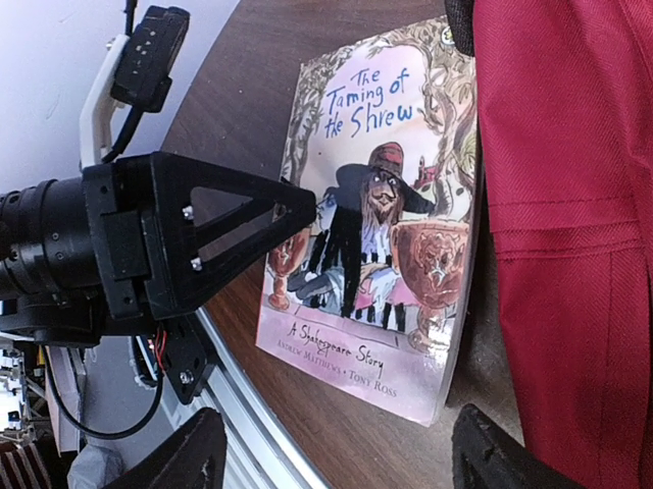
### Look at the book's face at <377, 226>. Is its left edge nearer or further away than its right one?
Further away

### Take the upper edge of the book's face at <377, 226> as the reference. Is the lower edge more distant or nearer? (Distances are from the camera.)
Nearer

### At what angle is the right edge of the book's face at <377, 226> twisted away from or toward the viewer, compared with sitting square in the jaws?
Toward by 42 degrees

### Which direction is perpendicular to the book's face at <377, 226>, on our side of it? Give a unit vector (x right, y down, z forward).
(-0.69, -0.13, -0.71)

